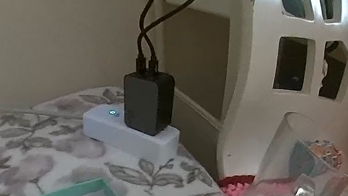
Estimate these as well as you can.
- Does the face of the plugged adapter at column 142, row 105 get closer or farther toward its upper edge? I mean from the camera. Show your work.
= Normal (right, down, forward): x=-0.38, y=0.29, z=-0.88
Result: Closer.
